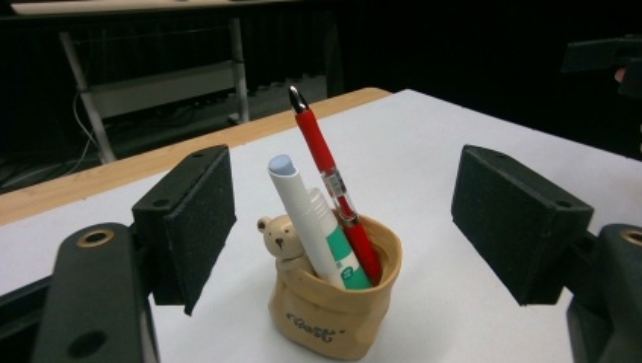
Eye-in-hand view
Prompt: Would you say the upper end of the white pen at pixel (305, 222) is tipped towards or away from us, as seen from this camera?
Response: Towards

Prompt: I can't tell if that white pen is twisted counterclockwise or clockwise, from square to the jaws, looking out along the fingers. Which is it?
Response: CCW

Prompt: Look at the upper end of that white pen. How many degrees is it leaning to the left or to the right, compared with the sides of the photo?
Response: Left by 24 degrees

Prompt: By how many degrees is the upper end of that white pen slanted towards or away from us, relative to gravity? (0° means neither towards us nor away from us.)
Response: Towards by 4 degrees

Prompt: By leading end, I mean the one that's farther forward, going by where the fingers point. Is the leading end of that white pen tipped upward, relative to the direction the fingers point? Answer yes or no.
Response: No

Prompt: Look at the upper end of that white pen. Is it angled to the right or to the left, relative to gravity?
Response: Left

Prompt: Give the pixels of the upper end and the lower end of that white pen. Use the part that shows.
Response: (276, 156) and (336, 291)

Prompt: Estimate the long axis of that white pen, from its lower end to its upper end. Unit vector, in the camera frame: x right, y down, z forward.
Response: x=-0.27, y=-0.75, z=-0.60

